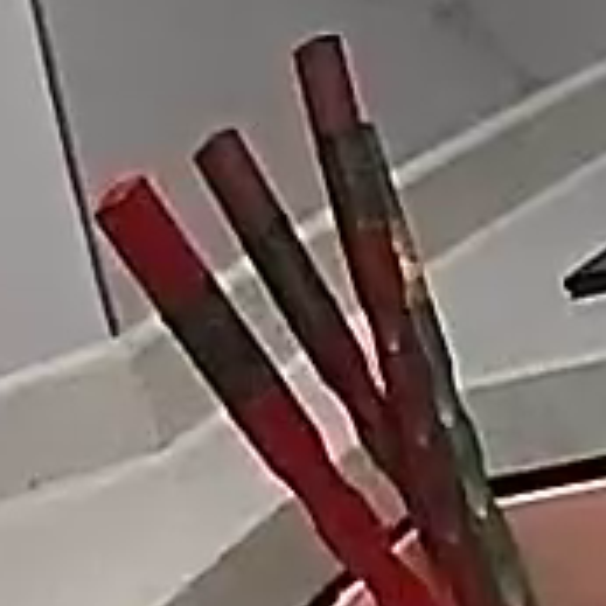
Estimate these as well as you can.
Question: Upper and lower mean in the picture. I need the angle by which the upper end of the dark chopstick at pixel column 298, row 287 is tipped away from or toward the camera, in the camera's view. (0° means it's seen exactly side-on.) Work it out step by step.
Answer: Ends: upper column 212, row 134; lower column 388, row 440
Axis, lower to upper (right, down, forward): (-0.54, -0.84, 0.04)
Result: 3° away from the camera.

